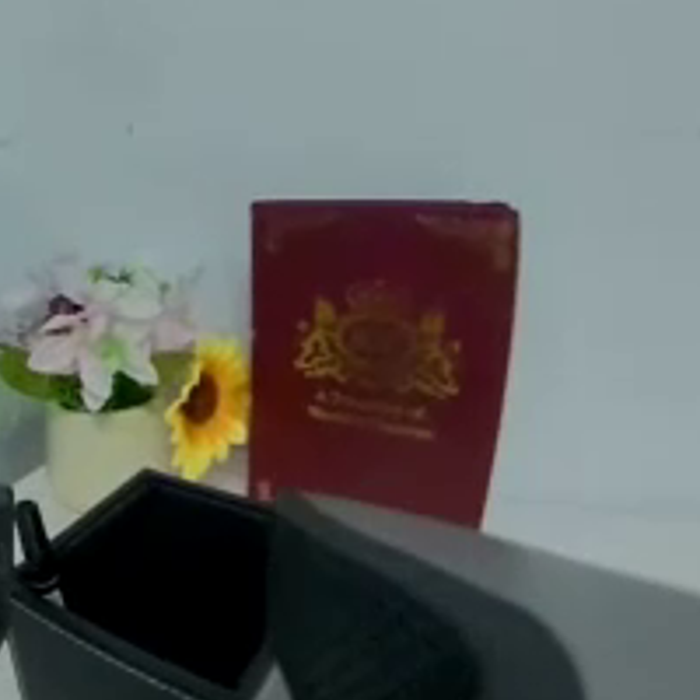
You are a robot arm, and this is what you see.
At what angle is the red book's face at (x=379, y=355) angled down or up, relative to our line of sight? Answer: 17° down
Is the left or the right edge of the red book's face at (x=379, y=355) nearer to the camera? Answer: the right edge
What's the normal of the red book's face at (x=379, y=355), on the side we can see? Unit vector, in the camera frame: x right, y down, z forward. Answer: (-0.28, 0.28, -0.92)
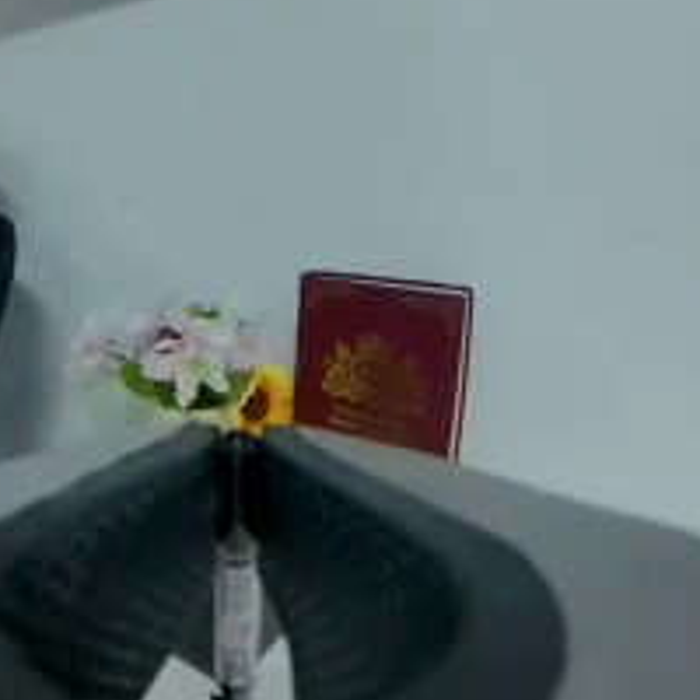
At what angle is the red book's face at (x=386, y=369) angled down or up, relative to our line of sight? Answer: 15° down
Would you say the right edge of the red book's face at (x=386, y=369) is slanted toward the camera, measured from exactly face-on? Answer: yes
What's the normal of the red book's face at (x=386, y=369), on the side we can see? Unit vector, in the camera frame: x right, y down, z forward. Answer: (-0.45, 0.20, -0.87)
